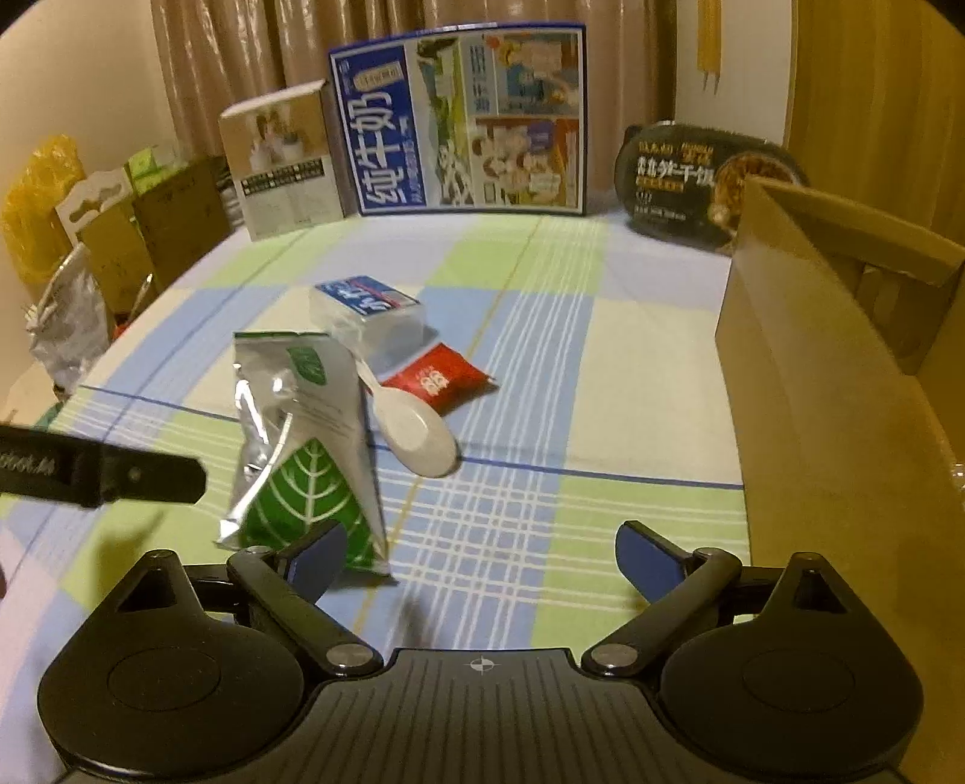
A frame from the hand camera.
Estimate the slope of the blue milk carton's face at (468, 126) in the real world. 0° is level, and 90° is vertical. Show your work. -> Normal (right, down, forward): (-0.21, 0.69, -0.70)
Up: (-0.07, -0.72, -0.69)
Result: 90 deg
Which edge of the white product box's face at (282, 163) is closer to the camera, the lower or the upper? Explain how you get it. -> Normal (right, down, forward): (0.17, 0.67, -0.73)
Result: the upper edge
